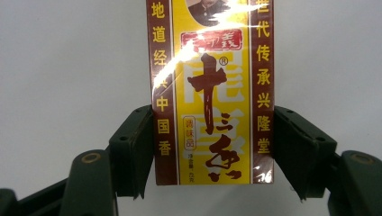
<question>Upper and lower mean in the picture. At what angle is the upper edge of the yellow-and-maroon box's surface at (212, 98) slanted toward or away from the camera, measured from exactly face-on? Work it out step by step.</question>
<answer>Normal (right, down, forward): (-0.05, 0.10, -0.99)
Result: Toward by 3°</answer>
